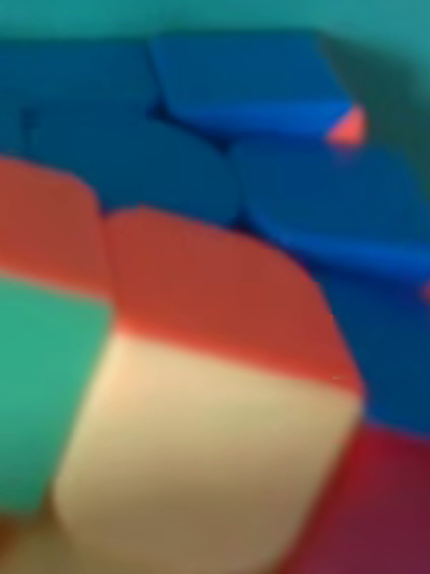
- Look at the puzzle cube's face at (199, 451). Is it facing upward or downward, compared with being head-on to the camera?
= Down
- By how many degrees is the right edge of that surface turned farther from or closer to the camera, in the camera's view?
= 7° farther
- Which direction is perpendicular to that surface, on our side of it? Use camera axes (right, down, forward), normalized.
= x=0.12, y=0.46, z=-0.88
